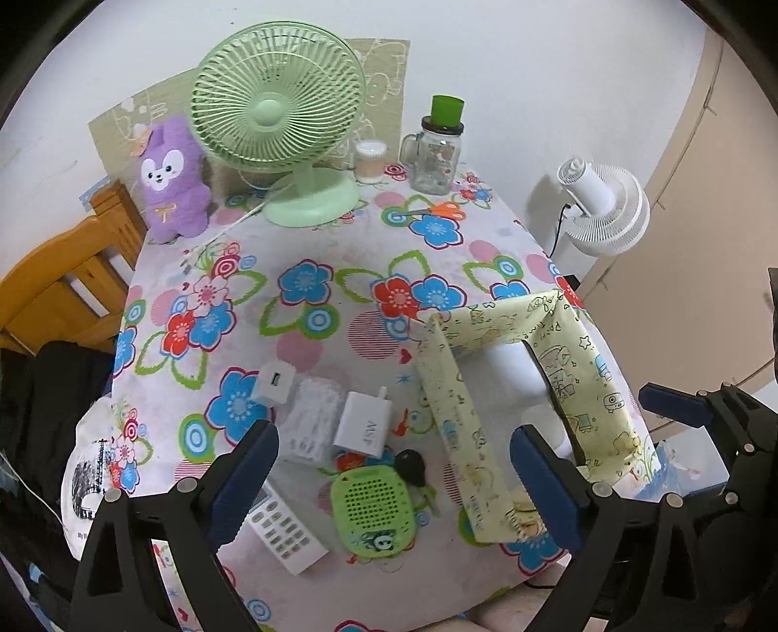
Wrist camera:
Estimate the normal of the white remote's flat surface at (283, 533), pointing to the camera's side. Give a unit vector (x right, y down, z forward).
(0.06, -0.56, -0.82)
